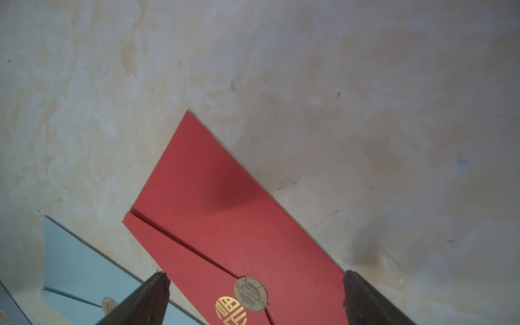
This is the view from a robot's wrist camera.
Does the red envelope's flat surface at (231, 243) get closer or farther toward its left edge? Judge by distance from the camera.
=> farther
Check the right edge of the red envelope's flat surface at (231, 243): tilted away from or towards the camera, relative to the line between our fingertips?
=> towards
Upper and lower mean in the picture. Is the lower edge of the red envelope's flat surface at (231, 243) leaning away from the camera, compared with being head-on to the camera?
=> yes
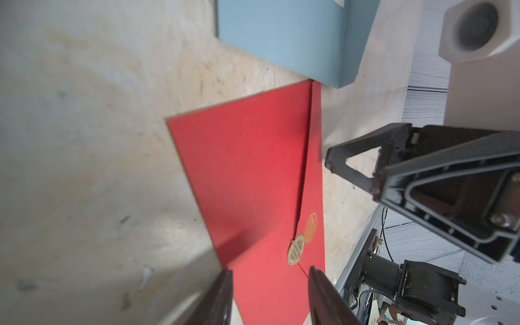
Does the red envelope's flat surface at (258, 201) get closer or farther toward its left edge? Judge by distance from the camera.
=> closer
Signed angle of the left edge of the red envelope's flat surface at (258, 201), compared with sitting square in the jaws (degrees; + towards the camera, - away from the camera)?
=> 48
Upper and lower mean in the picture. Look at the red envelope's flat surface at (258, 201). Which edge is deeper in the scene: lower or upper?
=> lower
